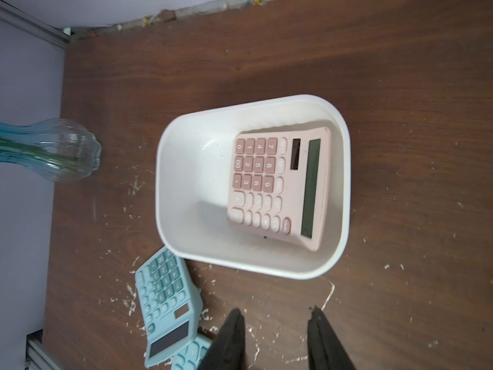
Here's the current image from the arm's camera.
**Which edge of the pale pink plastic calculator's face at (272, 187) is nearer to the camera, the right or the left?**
The right edge.

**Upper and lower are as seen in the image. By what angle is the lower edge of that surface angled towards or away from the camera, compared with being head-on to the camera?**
3 degrees towards the camera.

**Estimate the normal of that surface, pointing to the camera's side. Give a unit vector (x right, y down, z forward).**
(-0.63, -0.05, -0.77)

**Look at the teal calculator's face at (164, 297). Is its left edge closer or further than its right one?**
Further.

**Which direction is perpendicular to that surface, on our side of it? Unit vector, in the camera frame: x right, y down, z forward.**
(-0.57, -0.14, -0.81)

